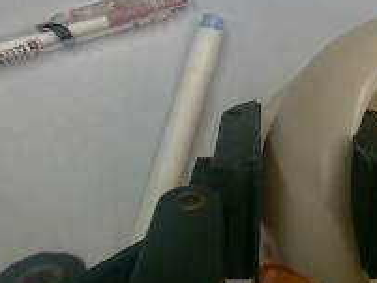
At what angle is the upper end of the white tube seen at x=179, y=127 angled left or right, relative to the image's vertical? right by 19 degrees
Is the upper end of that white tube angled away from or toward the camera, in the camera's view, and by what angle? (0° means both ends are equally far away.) away by 9 degrees
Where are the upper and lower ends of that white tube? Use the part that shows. x=217, y=16 and x=140, y=244
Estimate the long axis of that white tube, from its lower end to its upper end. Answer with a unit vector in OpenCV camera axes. x=0.30, y=-0.95, z=0.12
